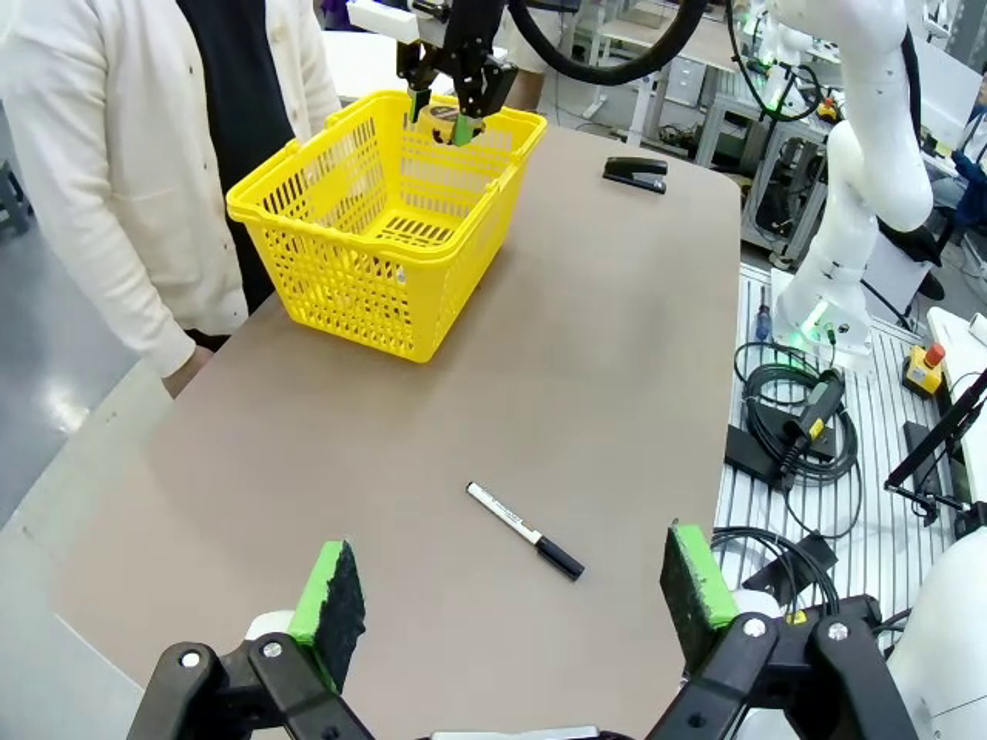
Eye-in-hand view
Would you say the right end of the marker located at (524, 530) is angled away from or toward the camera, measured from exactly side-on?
toward the camera
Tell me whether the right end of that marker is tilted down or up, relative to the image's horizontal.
down
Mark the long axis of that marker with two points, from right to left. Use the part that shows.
(580, 575) and (468, 484)
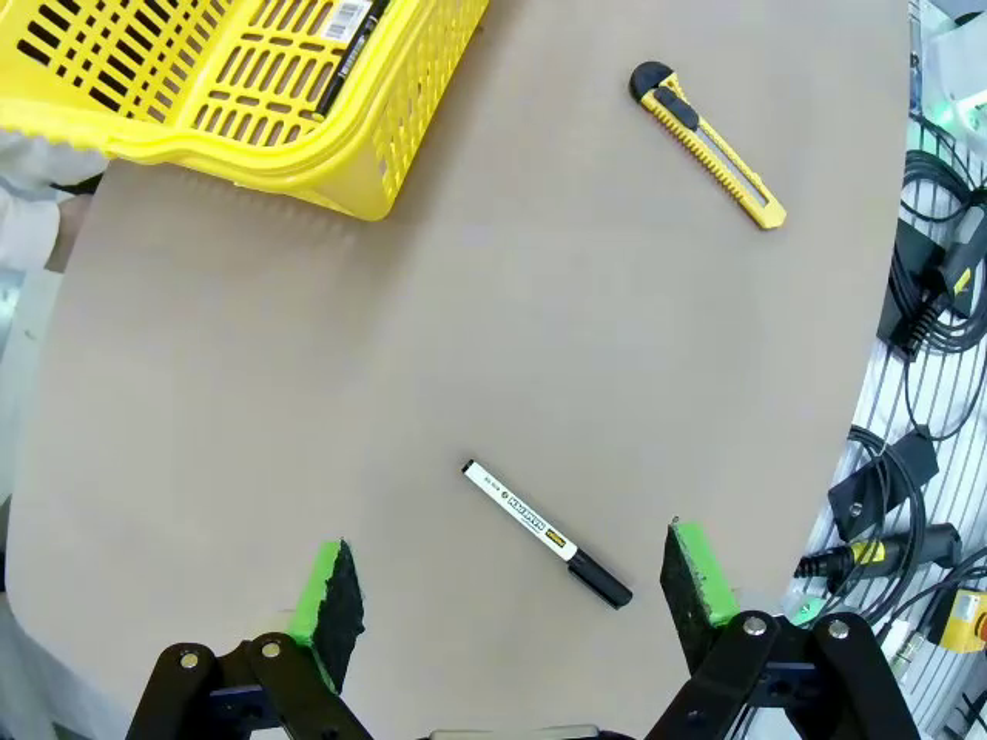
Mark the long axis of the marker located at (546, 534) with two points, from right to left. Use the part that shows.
(627, 603) and (467, 463)
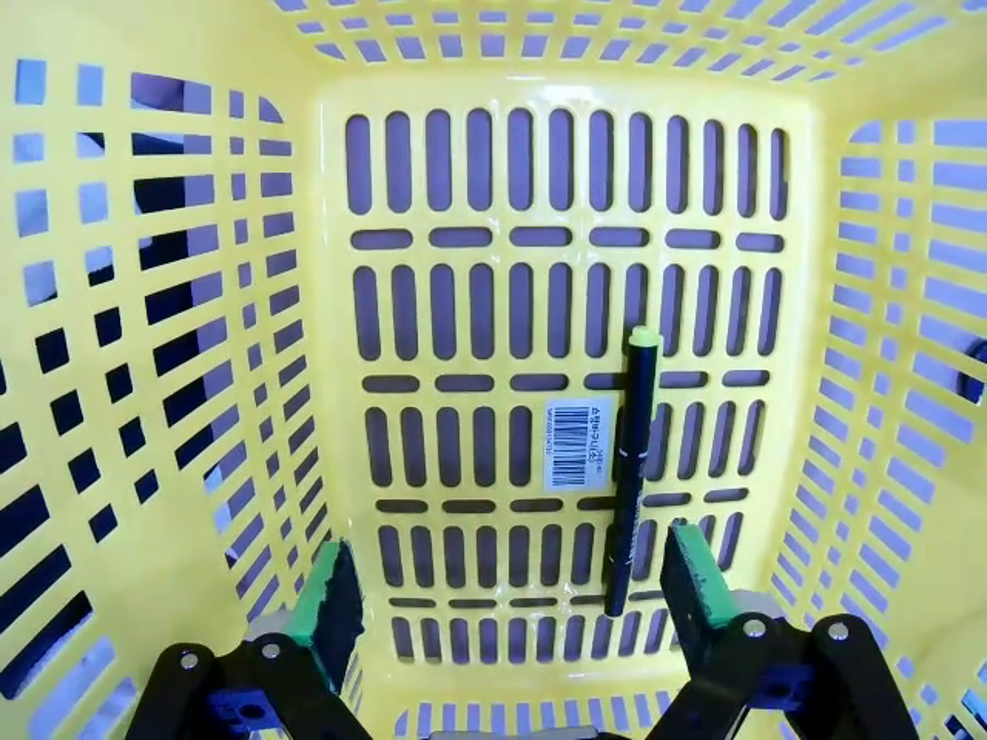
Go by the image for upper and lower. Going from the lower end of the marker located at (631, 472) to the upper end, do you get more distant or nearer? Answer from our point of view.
nearer
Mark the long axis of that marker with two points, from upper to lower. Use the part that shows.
(642, 327) and (612, 616)
